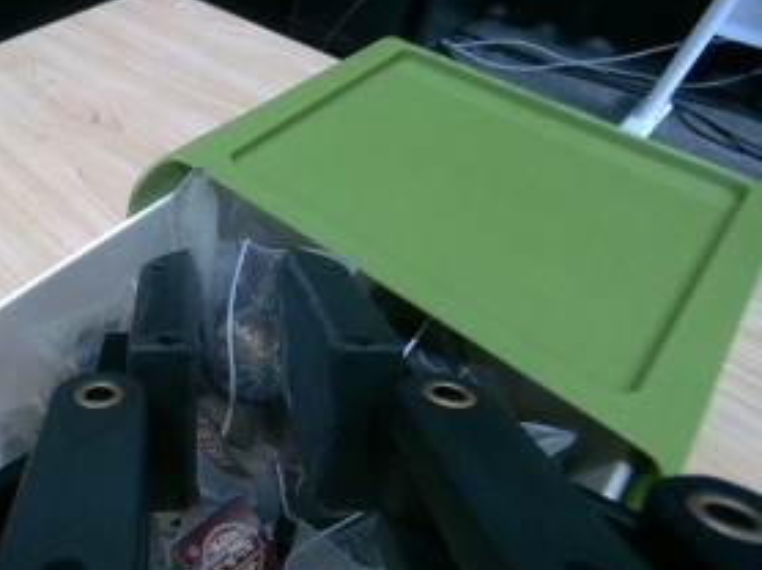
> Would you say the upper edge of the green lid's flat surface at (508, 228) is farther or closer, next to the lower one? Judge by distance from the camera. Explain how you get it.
Normal (right, down, forward): x=0.27, y=-0.69, z=-0.67
Result: farther
